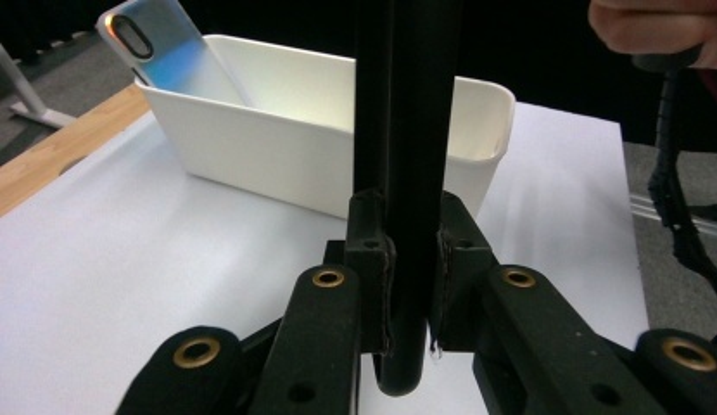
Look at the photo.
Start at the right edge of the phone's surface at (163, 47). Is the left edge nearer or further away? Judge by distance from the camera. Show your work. Normal (right, down, forward): x=0.89, y=-0.02, z=-0.45
Result: nearer
